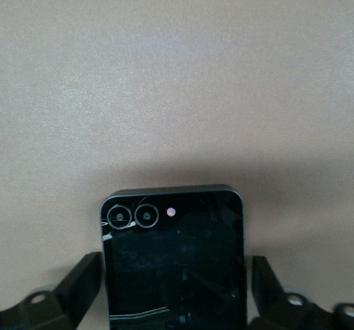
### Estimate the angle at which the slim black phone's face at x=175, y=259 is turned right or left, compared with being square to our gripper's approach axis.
2° right.

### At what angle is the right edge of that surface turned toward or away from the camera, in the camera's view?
2° toward.

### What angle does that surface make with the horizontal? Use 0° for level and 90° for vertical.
1°.

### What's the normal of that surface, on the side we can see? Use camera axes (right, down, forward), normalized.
(-0.03, 0.06, -1.00)

